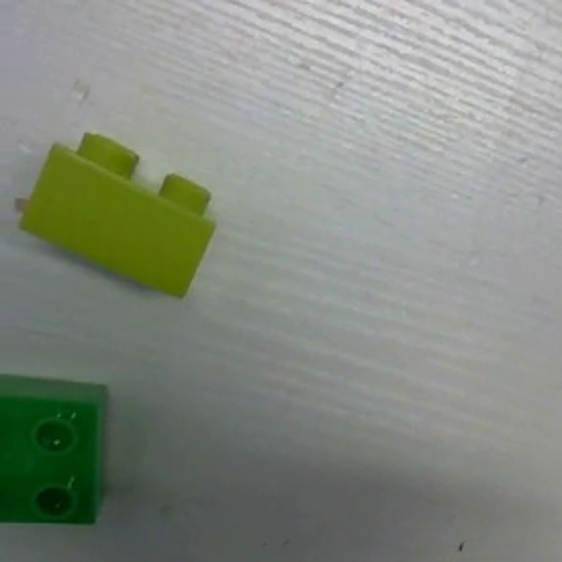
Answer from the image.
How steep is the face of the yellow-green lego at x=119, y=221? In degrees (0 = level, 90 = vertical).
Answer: 1 deg
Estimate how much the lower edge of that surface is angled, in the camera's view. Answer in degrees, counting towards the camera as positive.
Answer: -5
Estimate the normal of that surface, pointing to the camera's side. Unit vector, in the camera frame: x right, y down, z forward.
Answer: (0.05, 0.13, -0.99)
